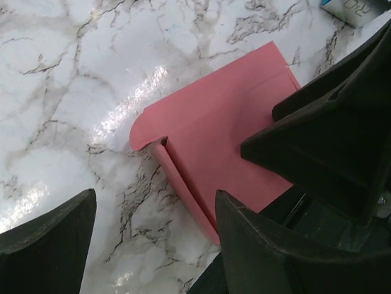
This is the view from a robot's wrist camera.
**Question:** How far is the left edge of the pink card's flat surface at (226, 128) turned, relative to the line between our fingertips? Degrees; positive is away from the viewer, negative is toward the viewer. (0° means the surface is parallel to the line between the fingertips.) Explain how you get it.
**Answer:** Normal (right, down, forward): (0.38, -0.14, -0.91)
Line between the fingertips: (0.99, 0.00, 0.10)
Result: -17

